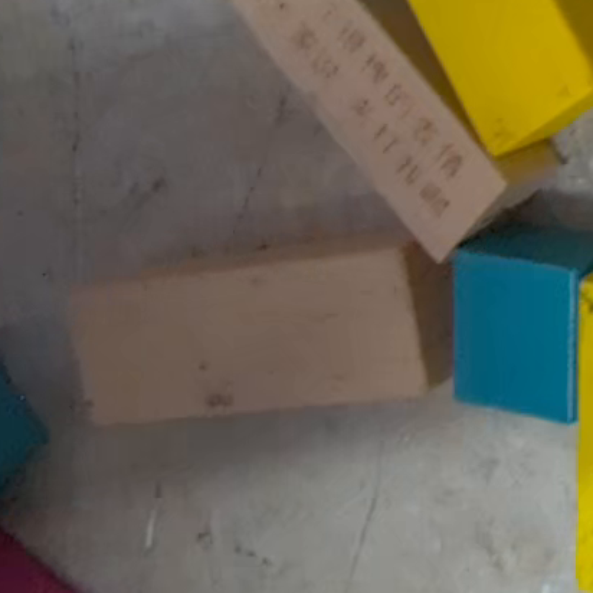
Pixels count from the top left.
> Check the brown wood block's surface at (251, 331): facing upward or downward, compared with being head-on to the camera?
down
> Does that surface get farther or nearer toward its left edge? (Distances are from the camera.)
farther
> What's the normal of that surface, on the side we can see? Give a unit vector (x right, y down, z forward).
[-0.75, 0.33, -0.58]
